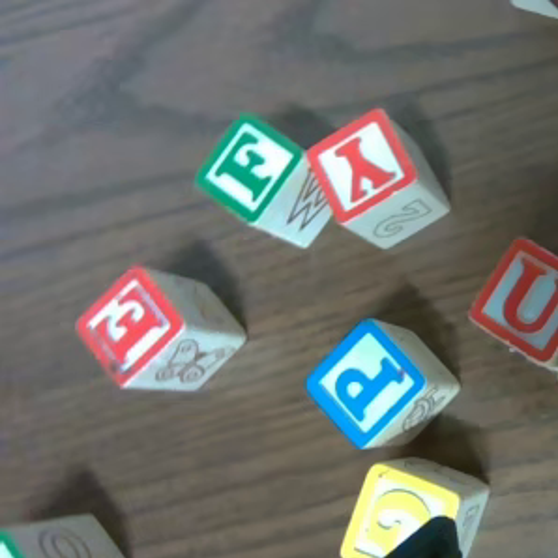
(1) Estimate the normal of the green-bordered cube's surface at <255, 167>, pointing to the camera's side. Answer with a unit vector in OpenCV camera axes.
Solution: (-0.56, -0.20, -0.80)
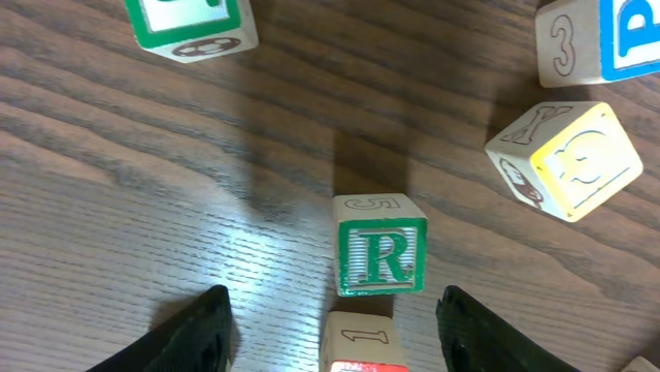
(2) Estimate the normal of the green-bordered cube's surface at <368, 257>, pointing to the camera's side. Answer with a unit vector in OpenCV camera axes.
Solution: (0.07, 0.24, -0.97)
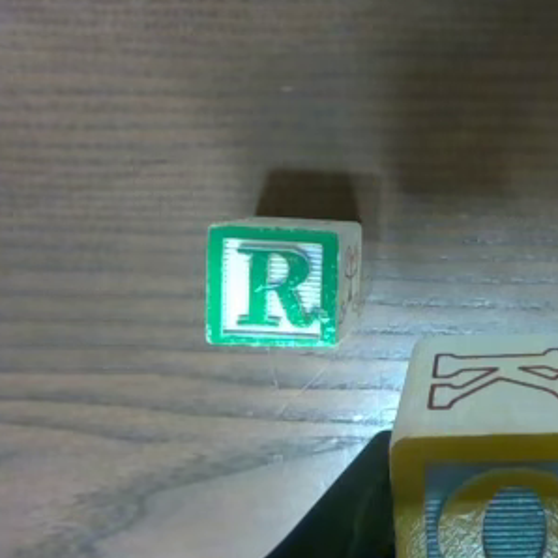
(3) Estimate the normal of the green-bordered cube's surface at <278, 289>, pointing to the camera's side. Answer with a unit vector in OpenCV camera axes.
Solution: (-0.28, 0.15, -0.95)
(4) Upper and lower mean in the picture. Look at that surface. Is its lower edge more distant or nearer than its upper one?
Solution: more distant
